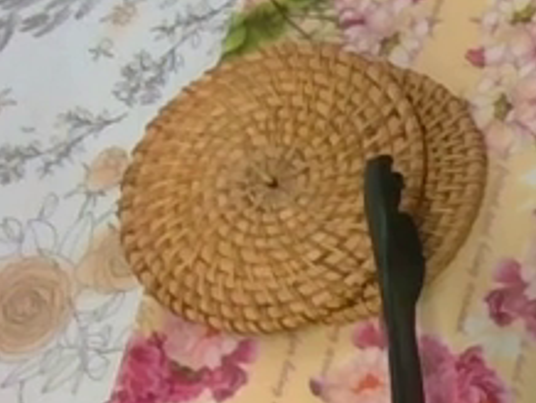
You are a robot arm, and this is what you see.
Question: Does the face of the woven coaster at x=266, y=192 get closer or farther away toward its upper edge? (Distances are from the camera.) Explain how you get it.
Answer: Normal (right, down, forward): [-0.48, -0.43, -0.76]
Result: farther away

